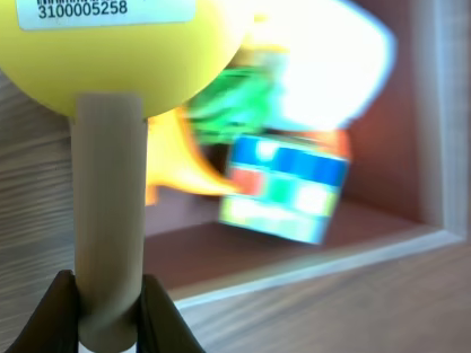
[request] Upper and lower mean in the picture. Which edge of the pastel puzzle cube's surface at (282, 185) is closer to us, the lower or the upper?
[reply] Upper.
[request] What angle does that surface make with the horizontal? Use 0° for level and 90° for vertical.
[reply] 18 deg.
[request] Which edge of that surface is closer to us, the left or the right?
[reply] Left.
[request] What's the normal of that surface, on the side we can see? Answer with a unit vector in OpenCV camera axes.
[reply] [0.12, 0.22, -0.97]
